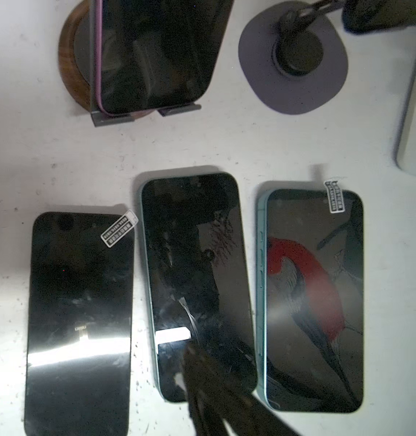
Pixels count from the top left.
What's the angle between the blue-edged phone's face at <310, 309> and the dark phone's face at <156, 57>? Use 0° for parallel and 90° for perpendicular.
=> 46 deg
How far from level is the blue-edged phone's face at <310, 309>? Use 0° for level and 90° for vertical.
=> 1 deg
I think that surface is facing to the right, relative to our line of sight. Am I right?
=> yes
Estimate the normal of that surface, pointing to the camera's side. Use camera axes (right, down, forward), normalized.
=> x=0.51, y=-0.03, z=-0.86
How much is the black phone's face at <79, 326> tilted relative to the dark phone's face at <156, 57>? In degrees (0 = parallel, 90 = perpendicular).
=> 44 deg
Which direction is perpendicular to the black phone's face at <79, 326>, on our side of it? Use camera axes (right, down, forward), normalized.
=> x=0.50, y=0.00, z=-0.86
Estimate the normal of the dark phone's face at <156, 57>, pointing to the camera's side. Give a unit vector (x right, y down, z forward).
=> x=0.50, y=0.68, z=-0.54
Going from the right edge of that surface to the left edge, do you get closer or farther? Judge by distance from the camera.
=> closer
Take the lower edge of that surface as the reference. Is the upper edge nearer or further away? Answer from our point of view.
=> nearer
